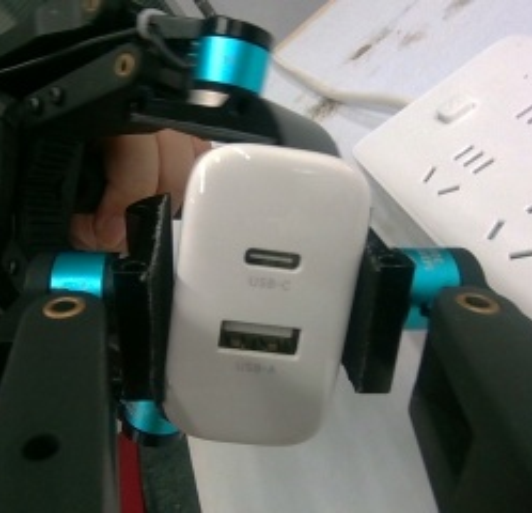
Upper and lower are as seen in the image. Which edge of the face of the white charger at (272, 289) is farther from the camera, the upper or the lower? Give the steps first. Normal (right, down, forward): [0.11, 0.17, -0.98]
Result: lower
